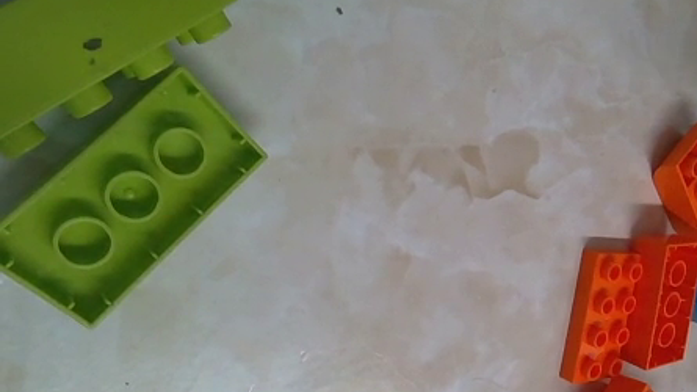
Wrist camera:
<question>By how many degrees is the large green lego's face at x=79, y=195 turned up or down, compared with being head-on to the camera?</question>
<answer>Down by 7°</answer>
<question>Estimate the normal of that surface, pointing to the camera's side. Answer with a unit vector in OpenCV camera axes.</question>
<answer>x=0.41, y=0.13, z=-0.90</answer>
